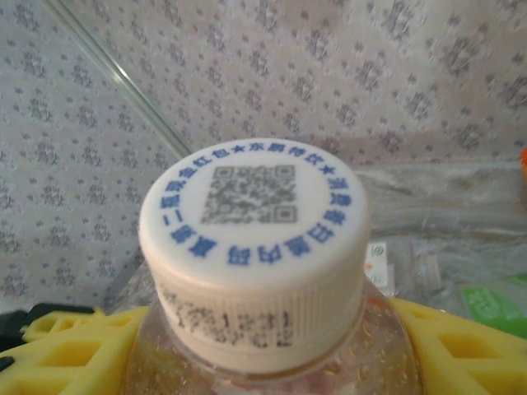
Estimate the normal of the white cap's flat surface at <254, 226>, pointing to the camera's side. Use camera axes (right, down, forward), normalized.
x=-0.03, y=-0.74, z=-0.67

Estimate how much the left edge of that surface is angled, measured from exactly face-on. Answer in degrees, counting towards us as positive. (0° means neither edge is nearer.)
-4

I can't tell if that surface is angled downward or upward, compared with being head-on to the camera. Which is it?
up

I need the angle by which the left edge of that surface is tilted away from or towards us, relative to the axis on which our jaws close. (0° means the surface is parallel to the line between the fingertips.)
away by 1 deg

